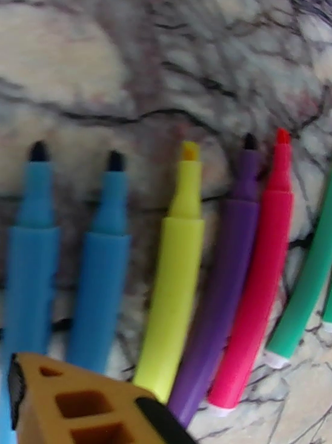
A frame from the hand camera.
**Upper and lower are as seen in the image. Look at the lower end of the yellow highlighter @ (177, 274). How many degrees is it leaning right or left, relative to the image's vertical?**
Left by 9°.

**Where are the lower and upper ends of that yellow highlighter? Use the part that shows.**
(148, 401) and (189, 141)

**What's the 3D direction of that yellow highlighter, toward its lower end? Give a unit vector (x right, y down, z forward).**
[-0.08, 1.00, 0.01]

